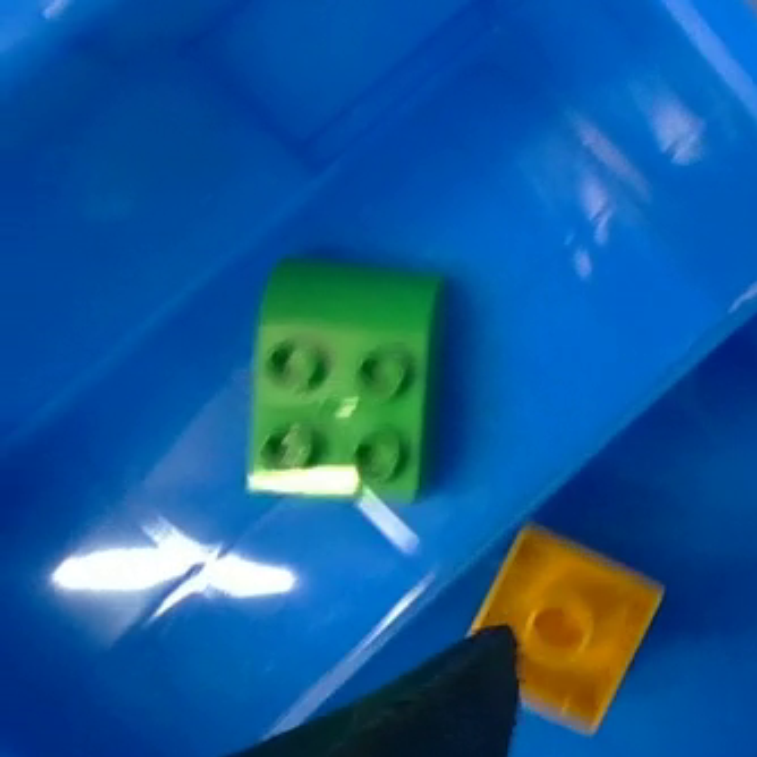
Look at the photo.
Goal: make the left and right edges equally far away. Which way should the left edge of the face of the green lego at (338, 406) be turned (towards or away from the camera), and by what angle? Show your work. Normal (right, down, forward): x=-0.18, y=-0.05, z=-0.98
Result: turn it towards the camera by 13 degrees
